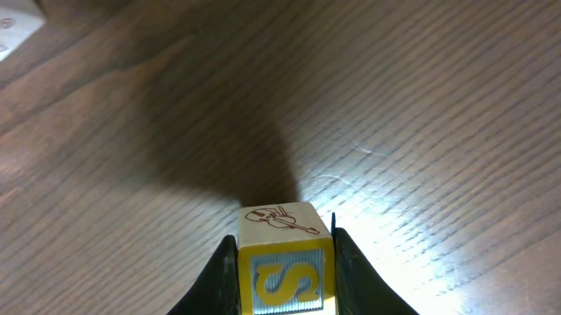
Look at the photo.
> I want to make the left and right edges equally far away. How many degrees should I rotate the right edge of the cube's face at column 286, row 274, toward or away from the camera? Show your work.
Normal (right, down, forward): [0.11, 0.05, -0.99]
Result: turn it toward the camera by 8 degrees
